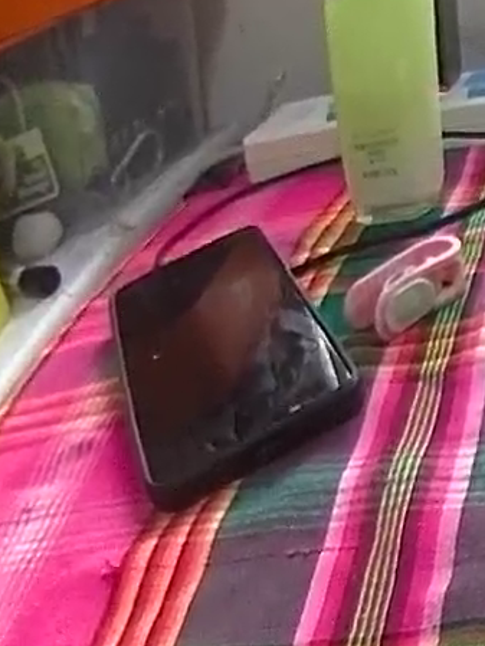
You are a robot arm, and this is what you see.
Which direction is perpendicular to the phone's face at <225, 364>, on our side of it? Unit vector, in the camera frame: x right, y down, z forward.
[-0.32, -0.83, -0.45]
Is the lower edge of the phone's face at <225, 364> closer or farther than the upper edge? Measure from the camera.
Closer
